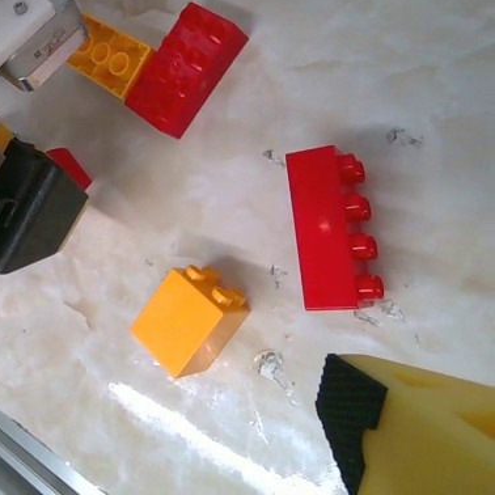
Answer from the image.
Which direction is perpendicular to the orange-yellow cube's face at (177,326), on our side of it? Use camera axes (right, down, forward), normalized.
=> x=-0.35, y=-0.05, z=-0.94
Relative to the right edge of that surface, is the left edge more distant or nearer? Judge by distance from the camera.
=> more distant
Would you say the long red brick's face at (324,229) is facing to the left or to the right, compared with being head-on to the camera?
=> left
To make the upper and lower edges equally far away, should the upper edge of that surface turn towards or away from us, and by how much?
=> turn it 5° towards us
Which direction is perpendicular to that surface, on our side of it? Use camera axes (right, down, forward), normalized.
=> x=-0.35, y=-0.05, z=-0.93
